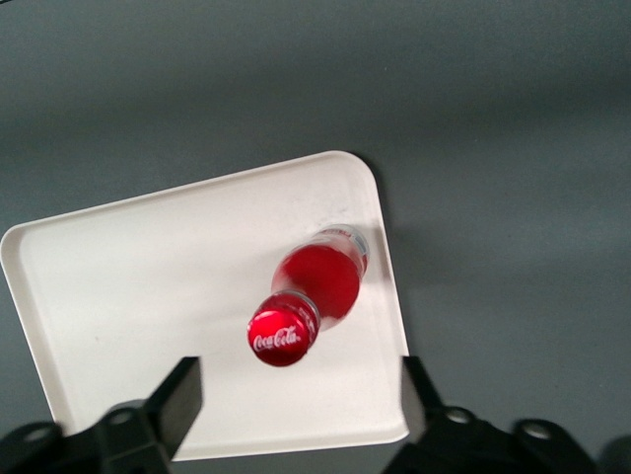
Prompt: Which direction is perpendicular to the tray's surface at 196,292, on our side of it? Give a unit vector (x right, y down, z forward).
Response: (-0.15, 0.17, -0.97)

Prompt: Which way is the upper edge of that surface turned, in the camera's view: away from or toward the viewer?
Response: Toward.

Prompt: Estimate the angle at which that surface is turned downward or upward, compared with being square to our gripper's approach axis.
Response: 2 degrees down.

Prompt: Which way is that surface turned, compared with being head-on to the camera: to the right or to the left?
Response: Left.

